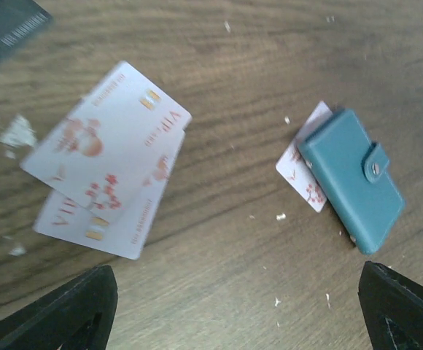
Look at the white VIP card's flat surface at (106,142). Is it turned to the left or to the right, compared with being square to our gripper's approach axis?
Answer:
right
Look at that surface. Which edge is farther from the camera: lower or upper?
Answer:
upper
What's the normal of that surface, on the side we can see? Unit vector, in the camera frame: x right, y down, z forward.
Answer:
(0.38, -0.18, -0.91)
